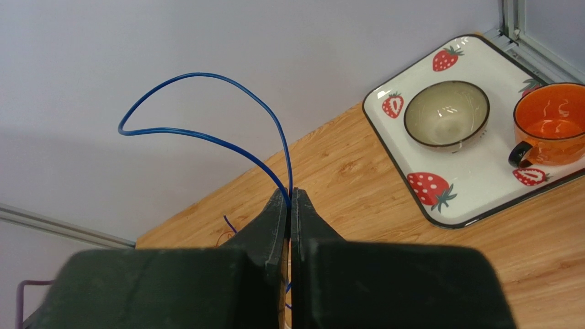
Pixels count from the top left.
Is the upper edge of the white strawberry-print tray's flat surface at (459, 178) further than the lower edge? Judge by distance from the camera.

yes

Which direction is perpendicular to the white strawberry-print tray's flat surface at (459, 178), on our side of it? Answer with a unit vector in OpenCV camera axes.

(-0.54, -0.44, -0.71)

